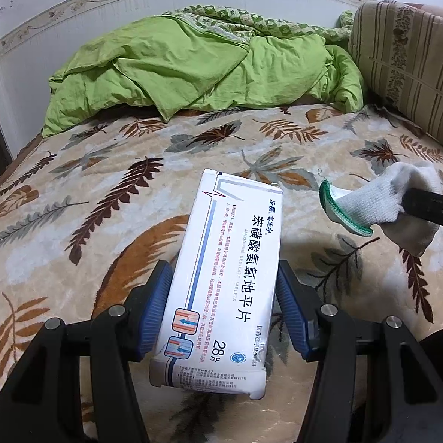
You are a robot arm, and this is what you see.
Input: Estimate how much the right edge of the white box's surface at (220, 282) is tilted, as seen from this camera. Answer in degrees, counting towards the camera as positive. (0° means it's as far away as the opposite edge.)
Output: -4
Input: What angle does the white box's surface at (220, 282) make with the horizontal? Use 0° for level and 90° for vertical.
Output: 19 degrees
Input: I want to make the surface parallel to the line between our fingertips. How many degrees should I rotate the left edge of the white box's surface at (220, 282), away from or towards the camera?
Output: turn it 3 degrees away from the camera
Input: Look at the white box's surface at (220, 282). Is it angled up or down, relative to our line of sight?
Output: up
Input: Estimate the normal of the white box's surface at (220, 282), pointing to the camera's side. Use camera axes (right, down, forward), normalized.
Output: (0.07, -0.48, -0.87)
